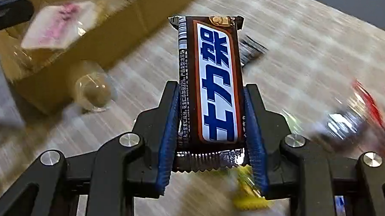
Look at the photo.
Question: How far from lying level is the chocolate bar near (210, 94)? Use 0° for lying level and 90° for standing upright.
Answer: 10°.

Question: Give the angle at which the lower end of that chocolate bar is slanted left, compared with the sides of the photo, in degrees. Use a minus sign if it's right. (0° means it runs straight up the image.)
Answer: -3

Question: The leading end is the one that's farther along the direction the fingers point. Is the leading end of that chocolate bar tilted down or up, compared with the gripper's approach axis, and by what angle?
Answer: 42° up.

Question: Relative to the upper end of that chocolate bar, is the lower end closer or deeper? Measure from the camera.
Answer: Closer.

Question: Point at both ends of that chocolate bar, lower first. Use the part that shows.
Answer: (214, 172) and (207, 15)

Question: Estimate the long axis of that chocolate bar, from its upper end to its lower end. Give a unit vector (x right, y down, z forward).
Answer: x=0.01, y=0.96, z=-0.26

